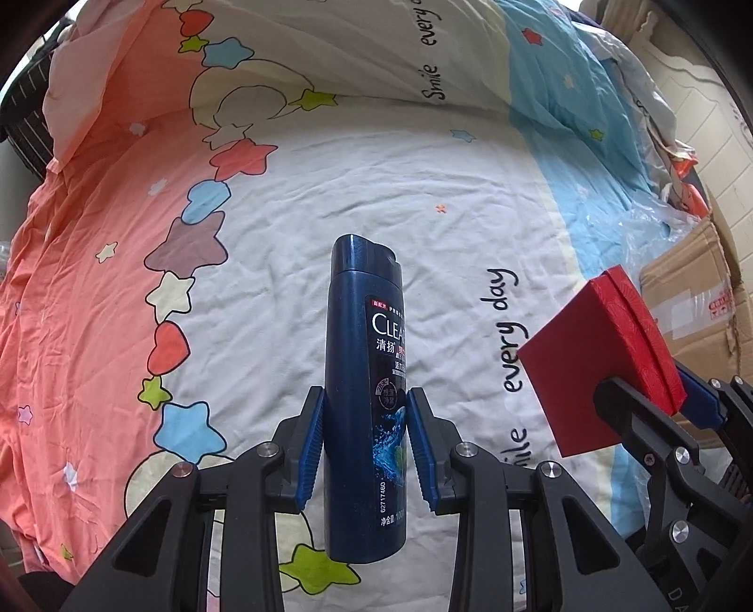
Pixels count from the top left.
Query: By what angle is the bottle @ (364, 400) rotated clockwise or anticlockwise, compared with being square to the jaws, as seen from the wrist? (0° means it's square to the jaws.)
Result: 1° anticlockwise
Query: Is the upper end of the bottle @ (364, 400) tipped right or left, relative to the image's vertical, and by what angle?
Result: 0°
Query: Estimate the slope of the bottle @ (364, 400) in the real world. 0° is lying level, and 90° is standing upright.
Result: 3°
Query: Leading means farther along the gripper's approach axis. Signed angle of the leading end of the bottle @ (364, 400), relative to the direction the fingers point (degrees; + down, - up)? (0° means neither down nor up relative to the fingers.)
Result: -55
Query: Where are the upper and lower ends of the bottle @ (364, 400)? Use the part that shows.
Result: (364, 234) and (366, 563)
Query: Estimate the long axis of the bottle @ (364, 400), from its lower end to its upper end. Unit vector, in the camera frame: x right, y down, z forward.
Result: (-0.02, -0.92, 0.39)
